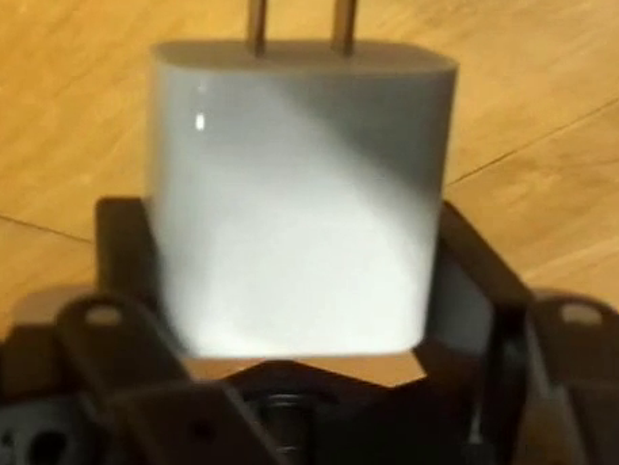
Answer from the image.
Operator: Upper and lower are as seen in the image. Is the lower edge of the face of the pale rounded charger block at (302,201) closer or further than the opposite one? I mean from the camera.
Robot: Further.
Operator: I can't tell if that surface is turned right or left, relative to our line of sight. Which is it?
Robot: Right.
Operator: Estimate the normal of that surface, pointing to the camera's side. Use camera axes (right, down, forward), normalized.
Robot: [0.25, 0.35, -0.90]
